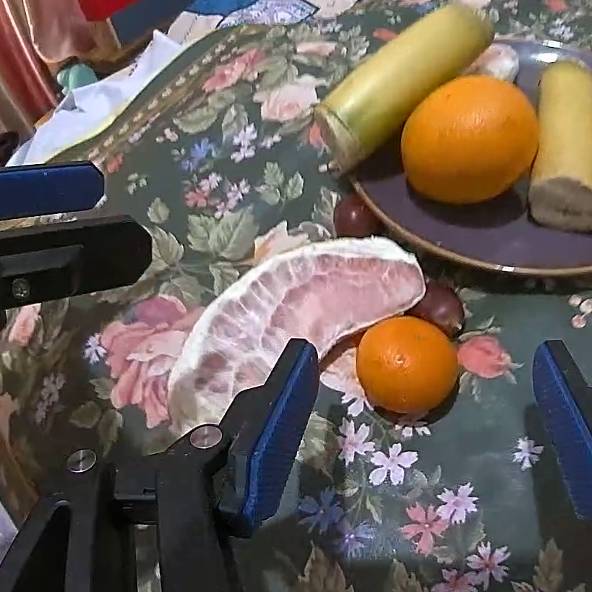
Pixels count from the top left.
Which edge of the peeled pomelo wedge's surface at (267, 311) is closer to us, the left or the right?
The right edge
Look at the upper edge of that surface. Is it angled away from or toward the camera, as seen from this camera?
Away from the camera
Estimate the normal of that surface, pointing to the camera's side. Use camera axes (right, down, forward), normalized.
[-0.13, -0.49, -0.86]
